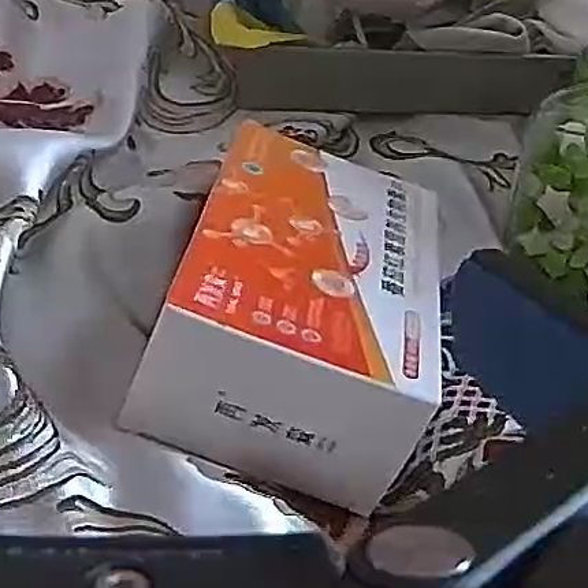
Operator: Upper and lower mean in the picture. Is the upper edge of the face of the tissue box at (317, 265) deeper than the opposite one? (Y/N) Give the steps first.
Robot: Normal (right, down, forward): x=0.36, y=-0.77, z=-0.52
Result: Y
